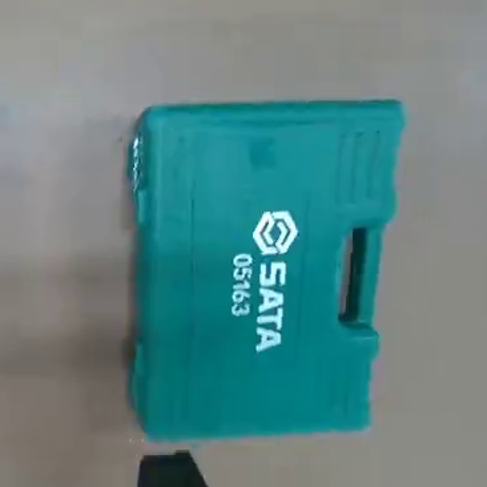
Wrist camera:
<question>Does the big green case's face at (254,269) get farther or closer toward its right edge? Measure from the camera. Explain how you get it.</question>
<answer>Normal (right, down, forward): (0.37, 0.13, -0.92)
Result: farther</answer>
